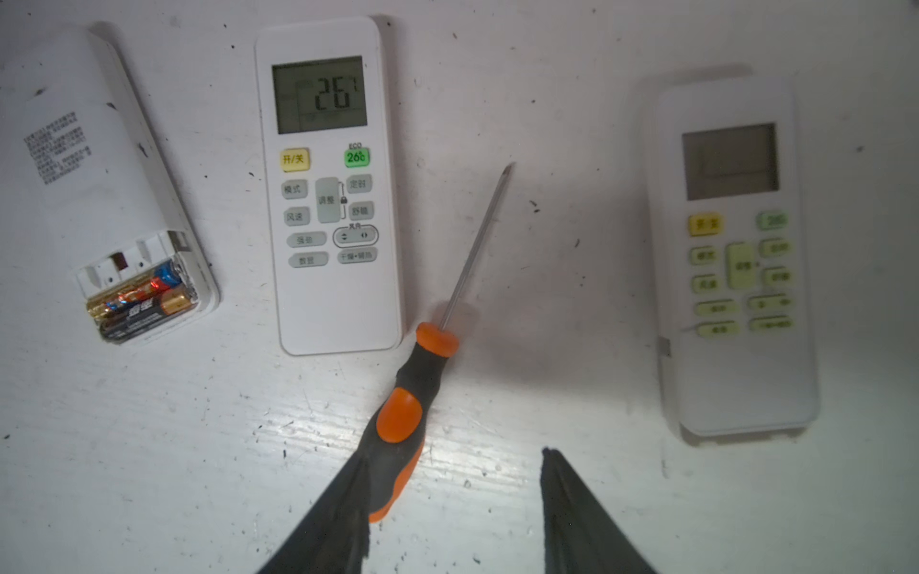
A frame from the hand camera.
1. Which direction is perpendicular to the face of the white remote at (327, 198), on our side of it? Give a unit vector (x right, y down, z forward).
(-0.04, 0.04, -1.00)
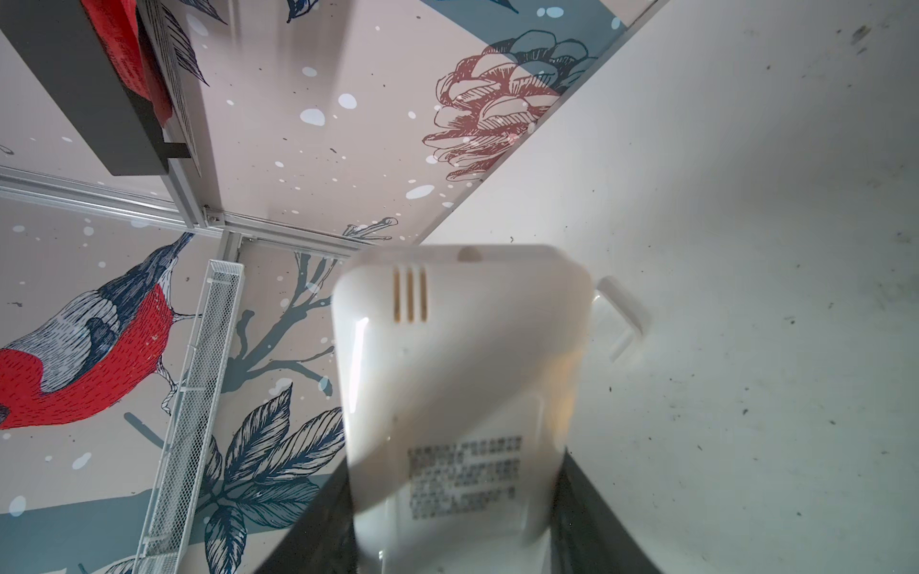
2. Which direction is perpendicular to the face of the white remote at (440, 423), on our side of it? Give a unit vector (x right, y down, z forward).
(0.13, 0.31, -0.94)
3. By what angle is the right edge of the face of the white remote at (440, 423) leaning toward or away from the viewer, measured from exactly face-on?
Away from the viewer by 6 degrees.
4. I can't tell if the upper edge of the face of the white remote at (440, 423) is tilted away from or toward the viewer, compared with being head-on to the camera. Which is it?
Toward the viewer.
